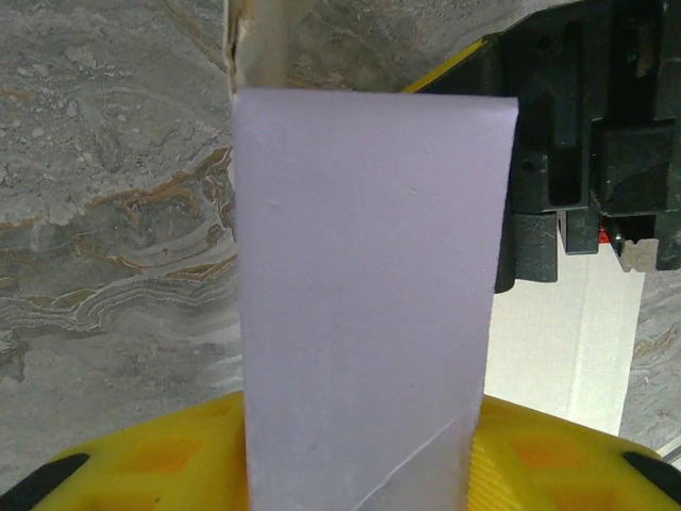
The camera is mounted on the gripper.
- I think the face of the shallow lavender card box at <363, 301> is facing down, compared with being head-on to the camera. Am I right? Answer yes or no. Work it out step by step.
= Normal (right, down, forward): x=0.10, y=0.23, z=-0.97
Result: yes
